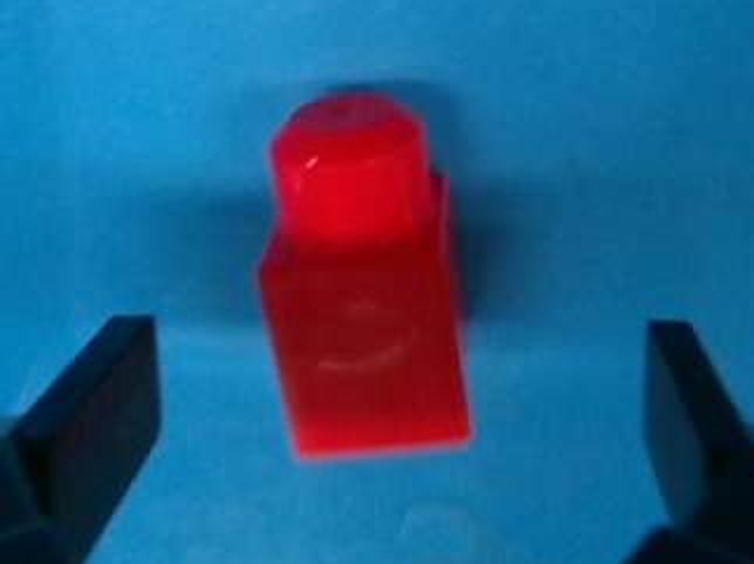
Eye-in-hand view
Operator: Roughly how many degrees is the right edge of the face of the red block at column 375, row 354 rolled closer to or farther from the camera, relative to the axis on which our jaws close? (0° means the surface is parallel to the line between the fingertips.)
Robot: 0°
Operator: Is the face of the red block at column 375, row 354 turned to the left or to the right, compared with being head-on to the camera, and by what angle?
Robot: 6° left
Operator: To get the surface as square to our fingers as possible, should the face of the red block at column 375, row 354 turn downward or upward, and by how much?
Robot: Turn it 10° up
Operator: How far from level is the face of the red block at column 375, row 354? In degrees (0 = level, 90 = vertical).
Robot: 2°
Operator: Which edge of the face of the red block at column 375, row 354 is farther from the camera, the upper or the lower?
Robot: Lower
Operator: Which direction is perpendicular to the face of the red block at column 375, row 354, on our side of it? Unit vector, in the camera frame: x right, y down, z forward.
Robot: (-0.08, 0.49, -0.87)
